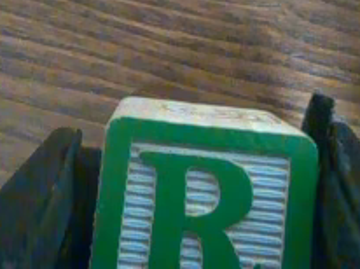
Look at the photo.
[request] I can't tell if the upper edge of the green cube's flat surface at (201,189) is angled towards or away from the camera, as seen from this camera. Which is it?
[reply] towards the camera
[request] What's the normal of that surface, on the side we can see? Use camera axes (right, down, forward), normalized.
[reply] (0.07, 0.19, -0.98)
